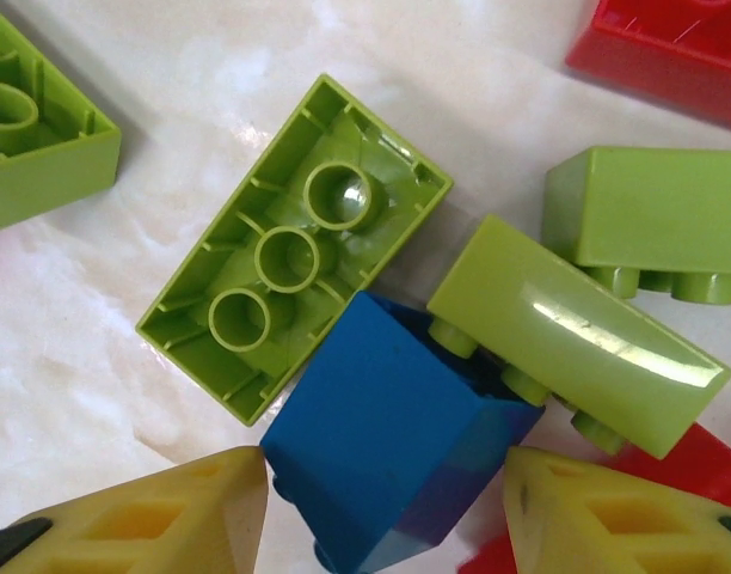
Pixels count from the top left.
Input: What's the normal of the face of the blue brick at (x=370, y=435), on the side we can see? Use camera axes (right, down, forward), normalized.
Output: x=-0.49, y=-0.13, z=-0.86
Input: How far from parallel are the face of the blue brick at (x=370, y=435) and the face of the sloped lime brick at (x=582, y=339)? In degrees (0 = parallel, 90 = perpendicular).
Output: 17 deg
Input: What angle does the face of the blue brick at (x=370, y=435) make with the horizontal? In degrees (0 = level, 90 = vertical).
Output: 25 deg
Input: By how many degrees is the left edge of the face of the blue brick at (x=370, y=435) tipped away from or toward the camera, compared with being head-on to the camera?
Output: 29 deg away
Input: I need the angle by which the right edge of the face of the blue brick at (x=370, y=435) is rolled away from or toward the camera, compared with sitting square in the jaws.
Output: 27 deg toward
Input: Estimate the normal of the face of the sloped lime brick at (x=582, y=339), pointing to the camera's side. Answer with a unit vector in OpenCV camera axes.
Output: x=-0.35, y=0.12, z=-0.93
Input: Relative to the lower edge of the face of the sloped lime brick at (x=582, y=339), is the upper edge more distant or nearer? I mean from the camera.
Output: Nearer
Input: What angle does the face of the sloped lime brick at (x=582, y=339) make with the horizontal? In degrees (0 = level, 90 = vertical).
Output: 12 deg
